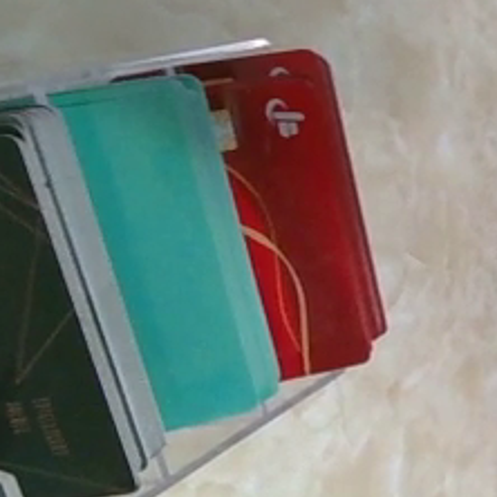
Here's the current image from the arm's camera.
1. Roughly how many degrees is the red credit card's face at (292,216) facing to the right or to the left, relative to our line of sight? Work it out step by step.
Normal (right, down, forward): [-0.08, 0.22, -0.97]
Result: 2 degrees to the left.
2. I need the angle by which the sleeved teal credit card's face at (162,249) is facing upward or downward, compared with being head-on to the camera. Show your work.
Normal (right, down, forward): [0.09, 0.21, -0.97]
Result: 12 degrees downward.
